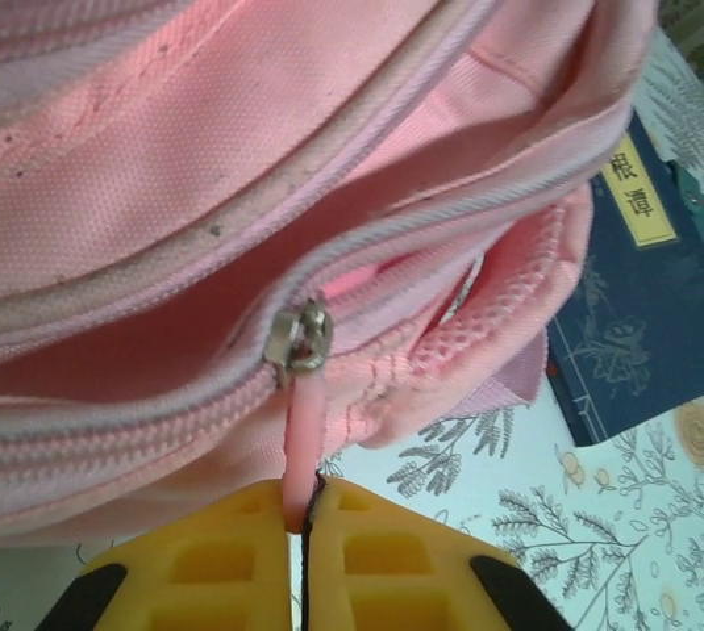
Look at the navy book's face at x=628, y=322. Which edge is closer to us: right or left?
The left edge.
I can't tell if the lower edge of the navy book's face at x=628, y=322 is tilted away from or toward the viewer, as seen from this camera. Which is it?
Toward the viewer.
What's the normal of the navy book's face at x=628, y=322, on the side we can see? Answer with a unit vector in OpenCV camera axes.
x=0.46, y=-0.29, z=-0.84
